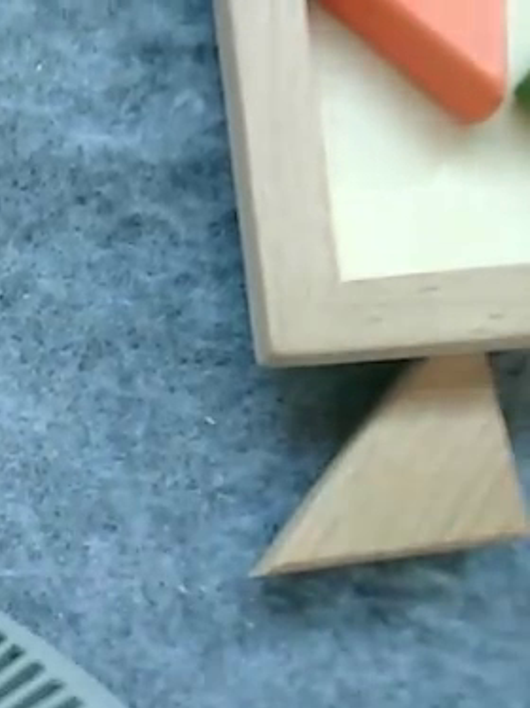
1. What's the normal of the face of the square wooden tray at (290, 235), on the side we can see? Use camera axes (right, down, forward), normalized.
[0.25, -0.22, -0.94]
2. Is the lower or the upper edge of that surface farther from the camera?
the upper edge
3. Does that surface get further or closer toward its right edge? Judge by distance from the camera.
further
